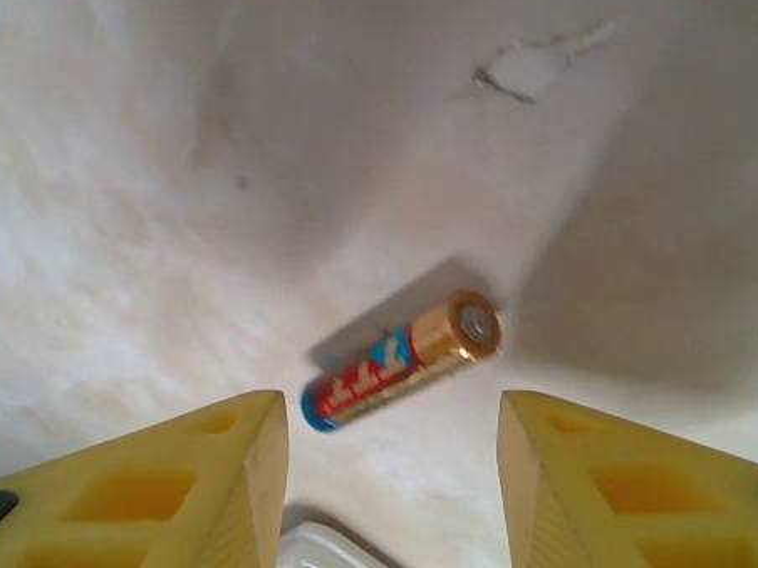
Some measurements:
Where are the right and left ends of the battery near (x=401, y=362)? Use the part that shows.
(x=496, y=311) and (x=303, y=415)

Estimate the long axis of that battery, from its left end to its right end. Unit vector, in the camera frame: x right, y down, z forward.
[0.60, -0.40, -0.69]

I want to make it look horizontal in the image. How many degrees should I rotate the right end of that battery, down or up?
turn it down by 28°

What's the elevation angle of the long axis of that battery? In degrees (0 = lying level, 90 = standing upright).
2°

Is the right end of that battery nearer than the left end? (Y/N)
Y

